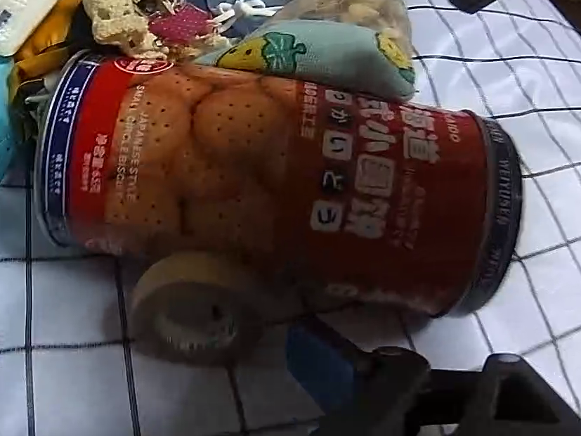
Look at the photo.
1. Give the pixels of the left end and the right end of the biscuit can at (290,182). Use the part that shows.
(58,133) and (517,237)
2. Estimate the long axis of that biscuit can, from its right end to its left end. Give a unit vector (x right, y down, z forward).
[-0.97, -0.22, -0.07]
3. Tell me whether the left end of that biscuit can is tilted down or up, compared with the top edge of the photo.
up
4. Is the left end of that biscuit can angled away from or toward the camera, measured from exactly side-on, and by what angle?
toward by 4 degrees
